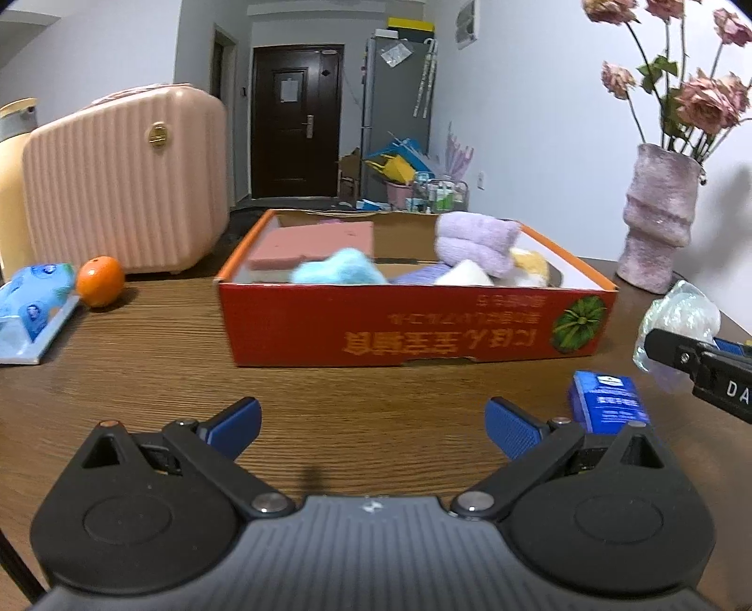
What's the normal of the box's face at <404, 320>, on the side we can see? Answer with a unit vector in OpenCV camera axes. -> (0.10, 0.51, -0.85)
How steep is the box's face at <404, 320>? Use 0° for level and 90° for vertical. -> 88 deg.
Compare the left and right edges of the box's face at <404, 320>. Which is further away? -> Right.
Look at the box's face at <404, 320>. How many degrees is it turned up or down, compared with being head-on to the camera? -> Down by 34 deg.
